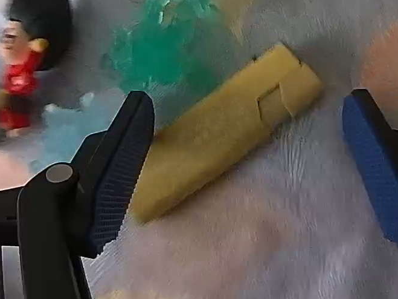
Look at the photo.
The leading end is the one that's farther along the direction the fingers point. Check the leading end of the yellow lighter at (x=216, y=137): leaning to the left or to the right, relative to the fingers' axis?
Right
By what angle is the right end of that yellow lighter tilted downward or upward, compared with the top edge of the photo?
Up by 40 degrees
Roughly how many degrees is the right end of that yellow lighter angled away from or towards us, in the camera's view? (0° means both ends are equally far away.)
Towards by 1 degree
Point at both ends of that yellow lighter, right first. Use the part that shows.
(x=303, y=61) and (x=127, y=207)
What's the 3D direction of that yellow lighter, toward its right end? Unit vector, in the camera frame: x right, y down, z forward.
x=0.77, y=-0.64, z=-0.07
